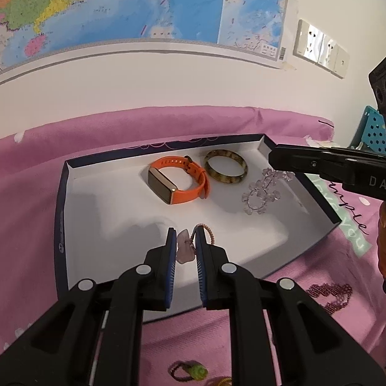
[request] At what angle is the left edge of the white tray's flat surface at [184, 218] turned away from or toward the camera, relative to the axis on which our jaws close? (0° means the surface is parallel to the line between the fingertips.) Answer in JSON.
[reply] {"direction": "toward", "degrees": 6}
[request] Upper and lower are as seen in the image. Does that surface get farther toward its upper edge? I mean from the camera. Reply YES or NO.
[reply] YES
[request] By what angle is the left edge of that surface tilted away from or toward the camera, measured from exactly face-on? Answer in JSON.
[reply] {"direction": "toward", "degrees": 8}
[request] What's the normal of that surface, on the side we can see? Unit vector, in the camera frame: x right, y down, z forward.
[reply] (0.15, -0.64, -0.75)
